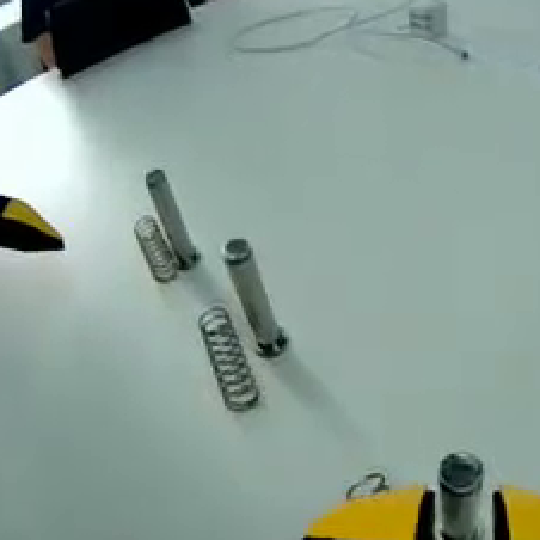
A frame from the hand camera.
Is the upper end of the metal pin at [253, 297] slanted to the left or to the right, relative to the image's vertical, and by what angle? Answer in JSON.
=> {"direction": "left", "degrees": 21}
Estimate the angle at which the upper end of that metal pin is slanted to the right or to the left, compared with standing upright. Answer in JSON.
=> {"direction": "none", "degrees": 0}
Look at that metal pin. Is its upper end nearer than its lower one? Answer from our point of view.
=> yes
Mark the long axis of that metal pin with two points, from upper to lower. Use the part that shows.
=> [232, 239] and [276, 355]
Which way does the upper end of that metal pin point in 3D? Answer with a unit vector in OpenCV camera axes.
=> (-0.23, -0.71, -0.66)
